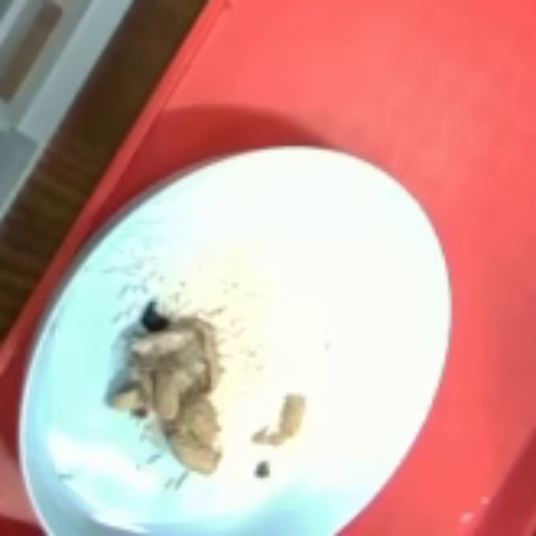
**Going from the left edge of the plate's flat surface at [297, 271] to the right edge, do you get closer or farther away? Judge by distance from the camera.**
farther away

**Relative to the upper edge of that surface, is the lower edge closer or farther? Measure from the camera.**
farther

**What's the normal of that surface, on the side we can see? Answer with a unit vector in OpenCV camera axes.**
x=0.48, y=0.43, z=-0.76

